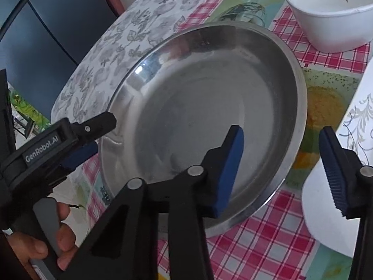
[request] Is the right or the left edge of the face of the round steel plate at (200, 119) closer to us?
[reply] Right
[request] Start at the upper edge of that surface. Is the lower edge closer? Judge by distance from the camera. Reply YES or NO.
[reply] YES
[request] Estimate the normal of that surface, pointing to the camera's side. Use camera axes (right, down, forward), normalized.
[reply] x=-0.54, y=-0.36, z=-0.76
